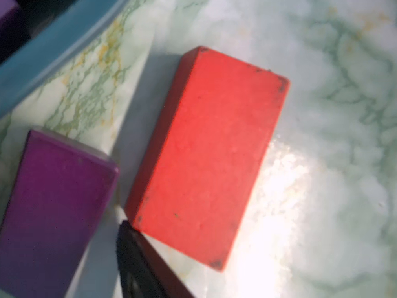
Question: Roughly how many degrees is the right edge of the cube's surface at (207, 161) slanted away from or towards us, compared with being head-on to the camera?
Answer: 25 degrees away.

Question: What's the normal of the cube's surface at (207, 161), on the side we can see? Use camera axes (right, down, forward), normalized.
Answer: [0.41, 0.13, -0.90]

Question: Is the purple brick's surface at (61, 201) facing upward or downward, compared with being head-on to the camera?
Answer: Down.

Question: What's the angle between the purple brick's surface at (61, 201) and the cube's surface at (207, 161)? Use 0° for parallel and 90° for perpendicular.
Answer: 17 degrees.

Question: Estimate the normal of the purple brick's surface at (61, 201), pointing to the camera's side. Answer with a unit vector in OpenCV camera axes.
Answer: [0.35, 0.42, -0.84]

